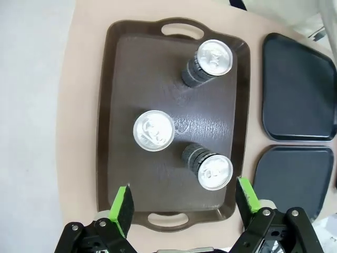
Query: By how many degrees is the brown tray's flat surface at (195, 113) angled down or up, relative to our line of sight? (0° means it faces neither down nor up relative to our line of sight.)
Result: 1 degree down
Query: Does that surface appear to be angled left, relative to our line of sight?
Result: no
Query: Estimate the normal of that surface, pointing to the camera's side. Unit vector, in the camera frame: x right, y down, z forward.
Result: (0.15, 0.08, -0.99)
